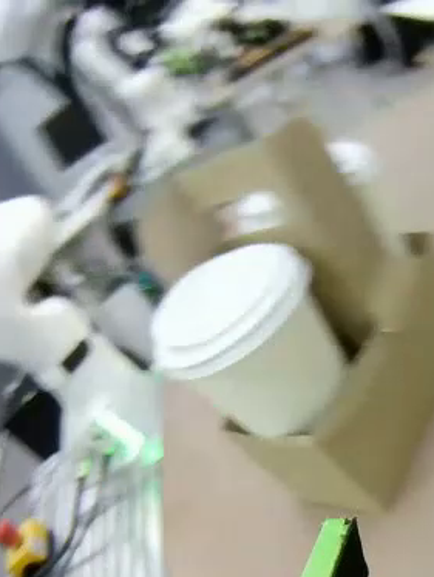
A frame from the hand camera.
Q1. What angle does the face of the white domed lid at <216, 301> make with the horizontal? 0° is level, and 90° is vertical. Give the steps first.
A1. Normal (right, down, forward): [-0.52, -0.71, -0.48]
Up: [-0.60, -0.70, -0.39]
Result: 7 deg

